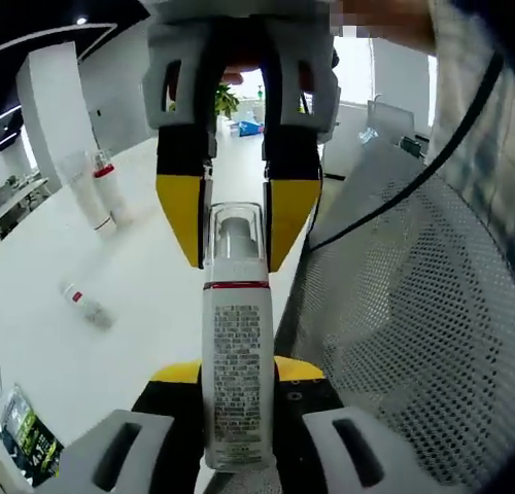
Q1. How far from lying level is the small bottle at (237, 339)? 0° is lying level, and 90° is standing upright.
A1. 21°

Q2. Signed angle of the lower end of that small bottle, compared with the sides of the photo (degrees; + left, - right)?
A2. -1

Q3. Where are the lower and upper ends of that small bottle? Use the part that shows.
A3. (238, 471) and (234, 203)

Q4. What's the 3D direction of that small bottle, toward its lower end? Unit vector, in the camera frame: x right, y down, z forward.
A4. [0.06, 0.88, -0.47]

